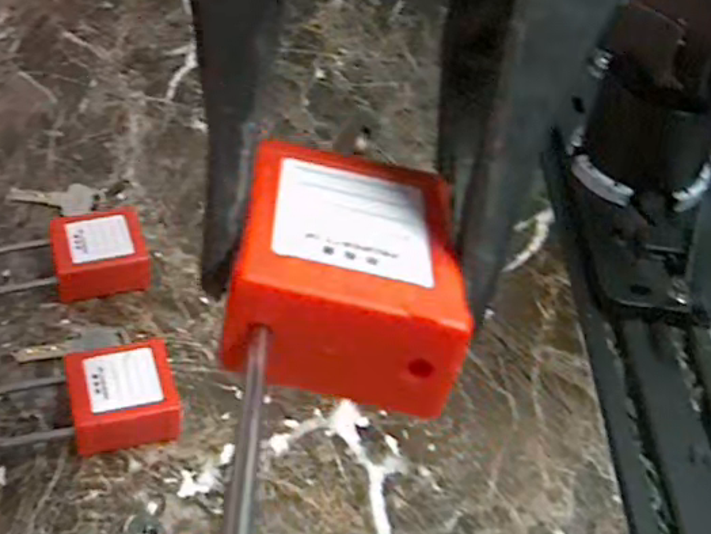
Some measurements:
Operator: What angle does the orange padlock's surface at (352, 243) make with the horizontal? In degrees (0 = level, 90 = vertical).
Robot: 9 deg
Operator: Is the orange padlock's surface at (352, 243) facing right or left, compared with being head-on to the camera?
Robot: Right
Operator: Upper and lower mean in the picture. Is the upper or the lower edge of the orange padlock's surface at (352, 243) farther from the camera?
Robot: Upper
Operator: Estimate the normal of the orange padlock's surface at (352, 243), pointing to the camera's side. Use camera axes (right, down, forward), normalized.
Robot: (0.26, -0.75, -0.61)
